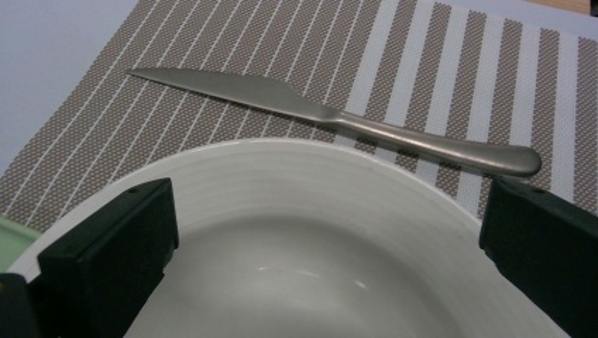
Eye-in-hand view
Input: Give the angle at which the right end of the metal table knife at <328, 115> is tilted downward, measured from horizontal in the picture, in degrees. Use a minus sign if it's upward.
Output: 16
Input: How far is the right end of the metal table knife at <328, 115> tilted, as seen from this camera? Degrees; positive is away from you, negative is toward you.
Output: -6
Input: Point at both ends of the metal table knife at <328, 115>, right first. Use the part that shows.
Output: <537, 174> and <130, 60>
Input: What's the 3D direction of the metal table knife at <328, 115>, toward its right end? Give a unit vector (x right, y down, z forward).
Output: (0.95, 0.29, -0.11)
